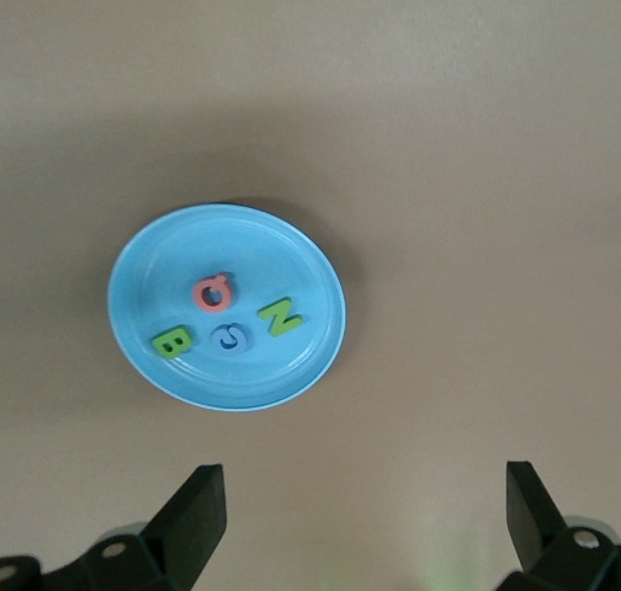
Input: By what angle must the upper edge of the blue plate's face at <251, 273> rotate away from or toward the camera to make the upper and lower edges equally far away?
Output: Turn it 21 degrees away from the camera
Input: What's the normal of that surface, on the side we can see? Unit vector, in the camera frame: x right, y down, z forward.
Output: (-0.05, 0.40, -0.92)
